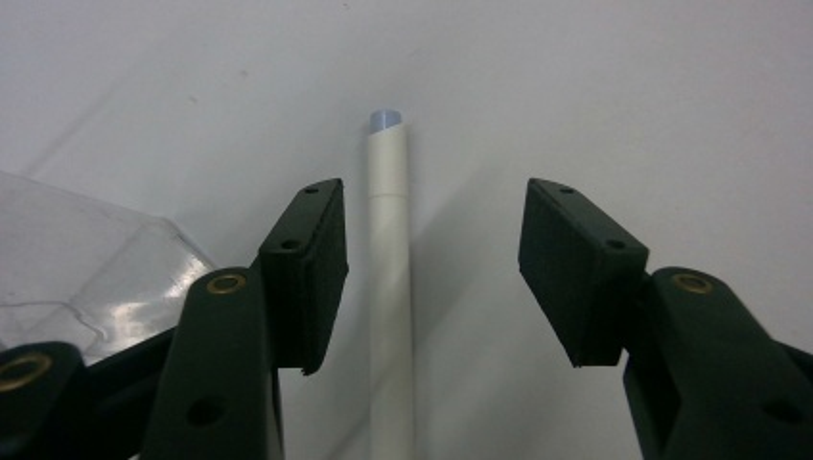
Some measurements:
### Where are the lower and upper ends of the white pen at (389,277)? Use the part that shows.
(393,459) and (386,110)

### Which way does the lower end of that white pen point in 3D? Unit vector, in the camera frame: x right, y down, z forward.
(0.03, 0.99, -0.12)

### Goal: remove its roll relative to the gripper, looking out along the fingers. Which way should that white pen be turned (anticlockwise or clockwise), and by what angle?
Turn it 2° clockwise.

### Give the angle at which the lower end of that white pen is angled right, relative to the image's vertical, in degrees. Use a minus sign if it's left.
1

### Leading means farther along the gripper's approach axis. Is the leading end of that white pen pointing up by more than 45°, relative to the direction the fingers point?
Yes.

